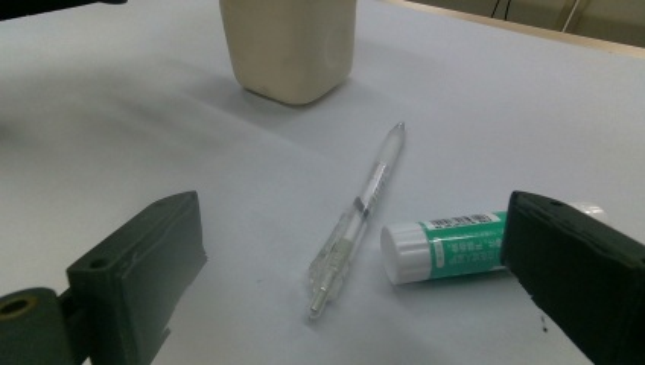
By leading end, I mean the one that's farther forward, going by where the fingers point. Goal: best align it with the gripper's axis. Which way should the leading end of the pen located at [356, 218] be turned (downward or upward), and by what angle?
turn it 29 degrees down
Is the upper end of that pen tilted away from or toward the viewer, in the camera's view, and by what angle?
40 degrees away
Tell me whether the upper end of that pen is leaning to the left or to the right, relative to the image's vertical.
right
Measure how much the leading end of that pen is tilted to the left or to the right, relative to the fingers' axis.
29 degrees right
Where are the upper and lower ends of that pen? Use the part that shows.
[404, 123] and [307, 315]
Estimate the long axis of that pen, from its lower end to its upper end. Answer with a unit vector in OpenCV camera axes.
(0.43, -0.66, 0.62)
